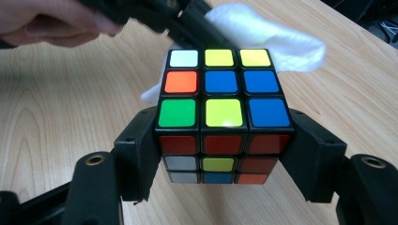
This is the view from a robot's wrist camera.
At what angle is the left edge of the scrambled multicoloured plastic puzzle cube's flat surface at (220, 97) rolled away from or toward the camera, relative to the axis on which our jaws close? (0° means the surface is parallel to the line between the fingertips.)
Away from the camera by 2°

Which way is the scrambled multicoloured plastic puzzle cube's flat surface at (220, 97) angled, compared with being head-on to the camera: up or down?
Up

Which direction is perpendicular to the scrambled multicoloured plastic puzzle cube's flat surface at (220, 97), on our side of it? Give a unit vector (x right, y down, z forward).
x=-0.03, y=-0.63, z=-0.77

